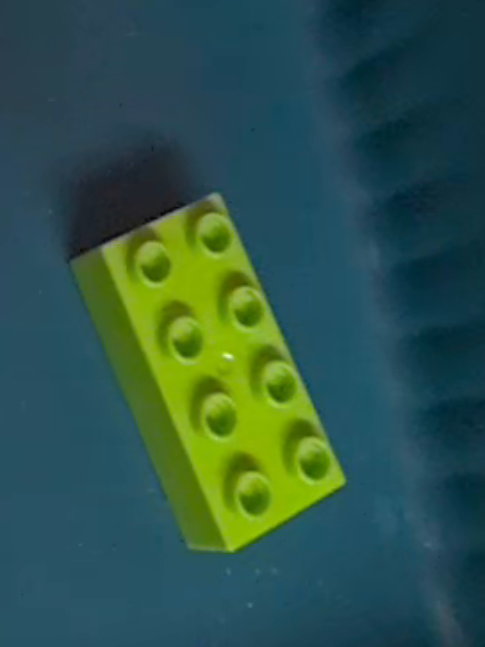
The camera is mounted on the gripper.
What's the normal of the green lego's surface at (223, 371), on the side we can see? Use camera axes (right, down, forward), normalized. (0.47, -0.13, -0.87)
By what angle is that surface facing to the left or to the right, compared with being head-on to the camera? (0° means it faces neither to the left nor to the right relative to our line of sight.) 27 degrees to the right.
